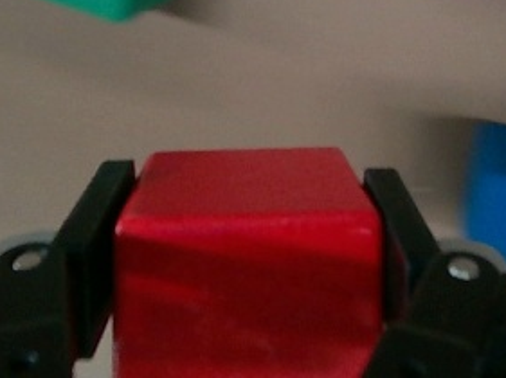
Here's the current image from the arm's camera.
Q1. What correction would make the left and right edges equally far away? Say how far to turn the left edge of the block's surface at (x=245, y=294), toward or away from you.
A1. 0 degrees

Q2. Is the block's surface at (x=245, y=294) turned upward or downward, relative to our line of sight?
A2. Down

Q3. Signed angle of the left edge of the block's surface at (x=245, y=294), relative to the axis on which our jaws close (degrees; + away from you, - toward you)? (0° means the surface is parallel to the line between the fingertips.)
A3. -4

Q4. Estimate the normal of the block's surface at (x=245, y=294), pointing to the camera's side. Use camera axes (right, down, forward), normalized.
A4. x=0.00, y=0.34, z=-0.94

